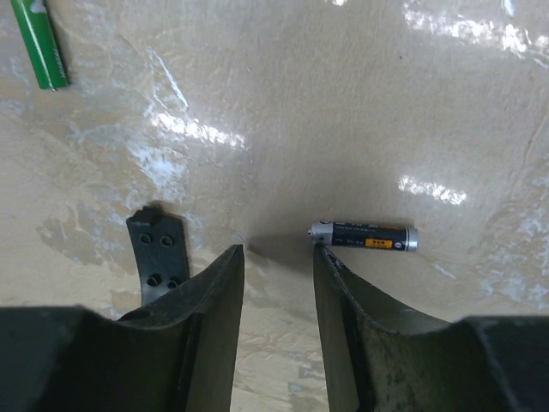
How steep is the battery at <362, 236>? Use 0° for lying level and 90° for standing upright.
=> 3 degrees
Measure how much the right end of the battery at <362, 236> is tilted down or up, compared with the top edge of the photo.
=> down by 5 degrees
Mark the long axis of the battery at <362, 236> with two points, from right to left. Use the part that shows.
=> <418, 241> and <309, 232>
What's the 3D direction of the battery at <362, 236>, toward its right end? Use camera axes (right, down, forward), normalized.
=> (0.96, 0.07, -0.27)
